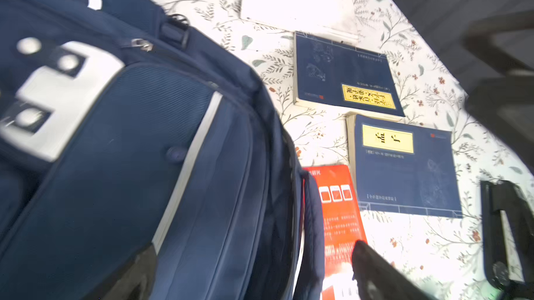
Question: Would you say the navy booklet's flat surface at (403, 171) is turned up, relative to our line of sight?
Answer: Yes

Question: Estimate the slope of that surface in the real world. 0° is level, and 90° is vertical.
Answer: 10 deg

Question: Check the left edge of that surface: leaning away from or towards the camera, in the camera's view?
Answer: Towards the camera

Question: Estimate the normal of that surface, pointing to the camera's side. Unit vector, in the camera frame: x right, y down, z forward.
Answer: x=0.27, y=-0.19, z=-0.94

